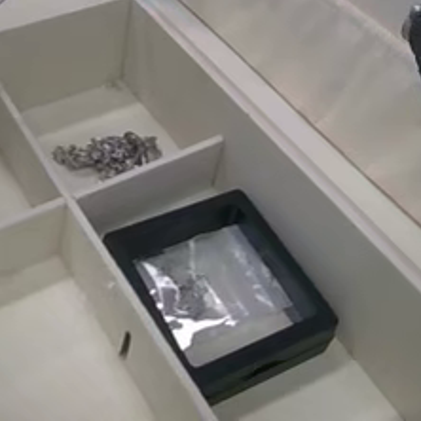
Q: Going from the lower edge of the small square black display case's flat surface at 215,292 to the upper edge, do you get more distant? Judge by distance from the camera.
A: yes
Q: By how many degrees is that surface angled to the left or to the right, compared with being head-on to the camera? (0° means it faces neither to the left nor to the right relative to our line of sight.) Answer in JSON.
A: {"direction": "right", "degrees": 8}
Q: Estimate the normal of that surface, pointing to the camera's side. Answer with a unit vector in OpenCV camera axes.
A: [0.11, -0.57, -0.81]
